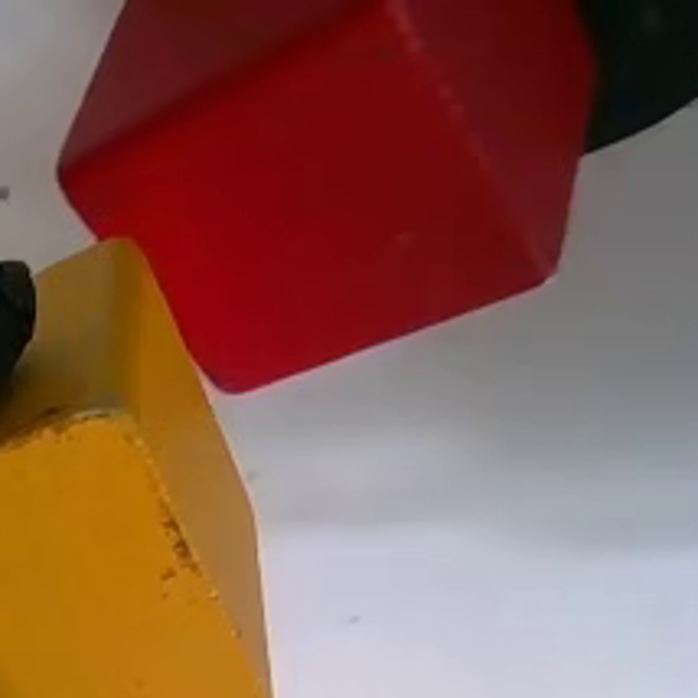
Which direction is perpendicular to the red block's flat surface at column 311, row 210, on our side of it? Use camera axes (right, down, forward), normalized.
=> [-0.18, 0.68, -0.71]
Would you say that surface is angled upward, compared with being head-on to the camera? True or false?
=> False
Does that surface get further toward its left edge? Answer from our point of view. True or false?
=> True
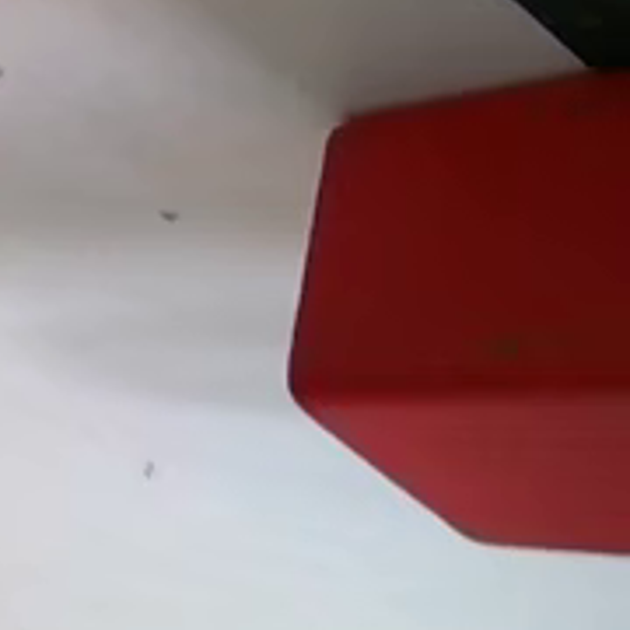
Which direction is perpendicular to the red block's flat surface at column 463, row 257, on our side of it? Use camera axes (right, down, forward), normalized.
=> [-0.55, -0.49, -0.68]
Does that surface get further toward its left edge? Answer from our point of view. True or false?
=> True
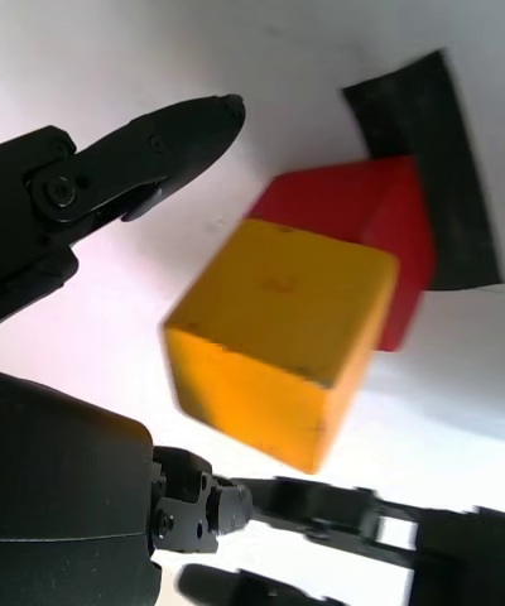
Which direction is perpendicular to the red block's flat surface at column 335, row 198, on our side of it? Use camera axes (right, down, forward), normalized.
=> [-0.37, -0.75, -0.55]
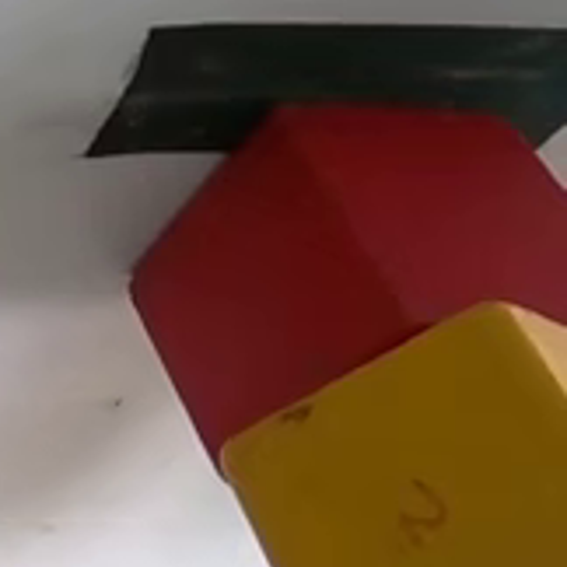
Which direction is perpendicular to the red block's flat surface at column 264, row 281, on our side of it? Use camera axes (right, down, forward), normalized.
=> [-0.76, -0.06, -0.64]
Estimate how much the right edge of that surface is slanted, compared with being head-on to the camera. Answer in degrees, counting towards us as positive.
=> 50
